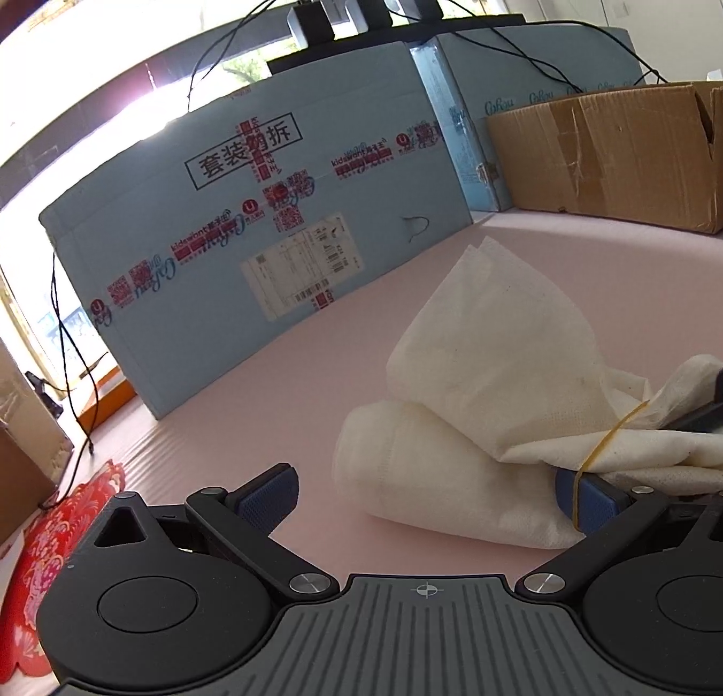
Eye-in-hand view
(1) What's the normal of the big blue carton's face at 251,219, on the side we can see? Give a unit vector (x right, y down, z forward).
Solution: x=0.37, y=0.24, z=-0.90
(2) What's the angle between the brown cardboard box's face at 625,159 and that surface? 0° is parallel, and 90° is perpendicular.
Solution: 85 degrees
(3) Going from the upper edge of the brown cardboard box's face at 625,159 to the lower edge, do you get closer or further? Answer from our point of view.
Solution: Further
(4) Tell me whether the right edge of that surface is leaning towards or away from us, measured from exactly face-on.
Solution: Towards us
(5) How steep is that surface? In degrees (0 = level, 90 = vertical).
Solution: 87 degrees
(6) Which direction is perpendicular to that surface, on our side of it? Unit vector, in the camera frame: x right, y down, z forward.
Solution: x=-0.83, y=0.55, z=-0.09
